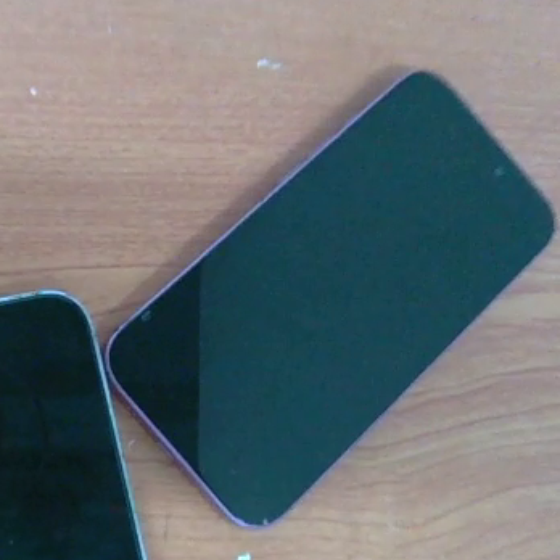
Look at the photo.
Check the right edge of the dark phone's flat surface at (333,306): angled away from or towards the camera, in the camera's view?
Away
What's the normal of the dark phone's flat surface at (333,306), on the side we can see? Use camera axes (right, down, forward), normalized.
(0.48, -0.25, -0.84)
